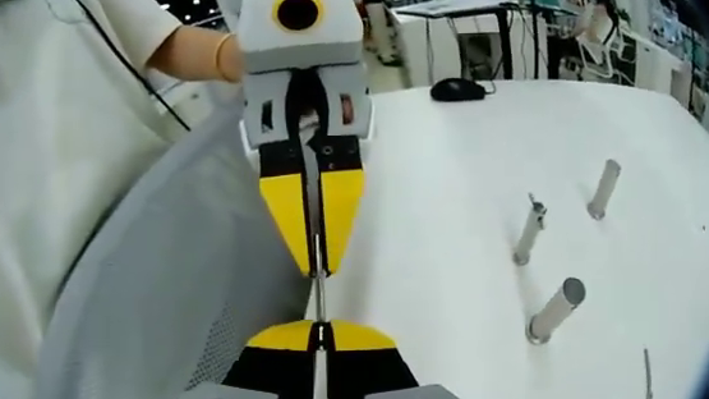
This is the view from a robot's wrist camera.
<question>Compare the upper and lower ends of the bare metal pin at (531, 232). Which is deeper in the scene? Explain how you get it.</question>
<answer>Ends: lower (516, 264); upper (543, 199)
Axis, upper to lower (right, down, forward): (0.19, 0.73, 0.66)
Result: the lower end</answer>
